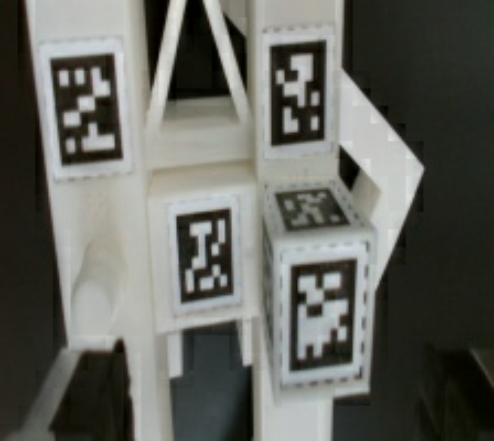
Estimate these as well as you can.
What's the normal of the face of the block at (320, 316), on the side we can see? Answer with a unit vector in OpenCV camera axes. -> [0.12, 0.35, -0.93]
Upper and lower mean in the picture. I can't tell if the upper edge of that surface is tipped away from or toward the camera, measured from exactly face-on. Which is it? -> Toward the camera
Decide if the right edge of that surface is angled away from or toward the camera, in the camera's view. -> Away from the camera
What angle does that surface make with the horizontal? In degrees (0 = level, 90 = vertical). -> 1°
